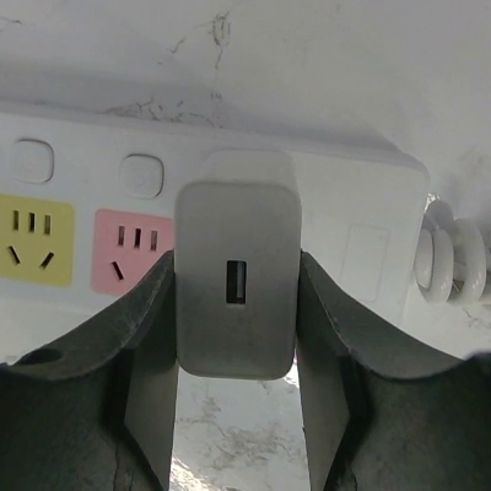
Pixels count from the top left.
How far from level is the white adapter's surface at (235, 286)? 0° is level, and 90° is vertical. 3 deg.
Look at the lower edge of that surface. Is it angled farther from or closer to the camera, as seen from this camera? Farther.
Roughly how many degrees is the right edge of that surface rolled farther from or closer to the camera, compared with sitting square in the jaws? 2 deg closer.
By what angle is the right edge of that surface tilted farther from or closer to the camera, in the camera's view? 3 deg closer.
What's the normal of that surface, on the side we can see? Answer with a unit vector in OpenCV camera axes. x=-0.03, y=0.27, z=-0.96
